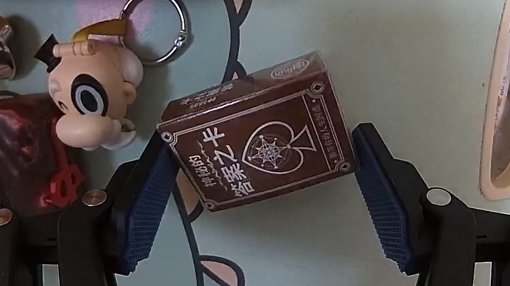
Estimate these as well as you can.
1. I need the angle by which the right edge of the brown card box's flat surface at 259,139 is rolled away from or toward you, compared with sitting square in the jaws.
toward by 4 degrees
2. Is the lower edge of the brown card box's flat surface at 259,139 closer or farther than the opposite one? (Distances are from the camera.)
farther
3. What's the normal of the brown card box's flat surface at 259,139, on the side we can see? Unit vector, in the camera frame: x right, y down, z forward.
[-0.10, 0.47, -0.87]
